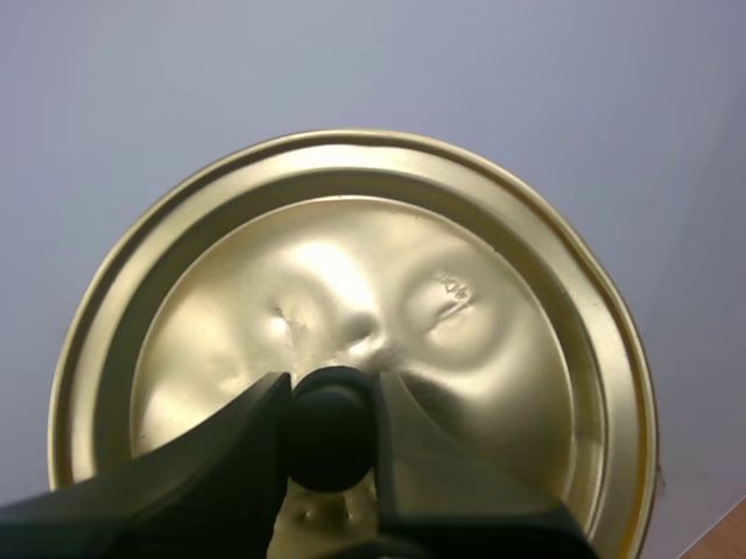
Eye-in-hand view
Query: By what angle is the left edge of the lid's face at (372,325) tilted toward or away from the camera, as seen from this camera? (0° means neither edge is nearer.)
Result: 5° away.
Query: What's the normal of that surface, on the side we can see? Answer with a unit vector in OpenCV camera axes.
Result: (-0.08, -0.10, -0.99)
